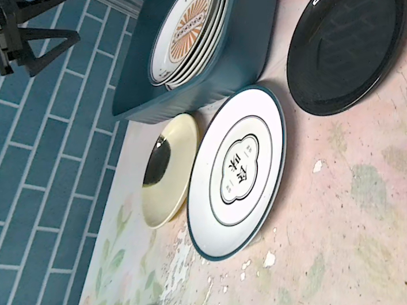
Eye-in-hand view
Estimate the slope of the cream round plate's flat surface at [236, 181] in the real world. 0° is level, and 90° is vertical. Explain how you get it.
Normal (right, down, forward): [-0.84, -0.27, -0.46]
Up: [-0.86, -0.27, -0.44]
Result: 1°.
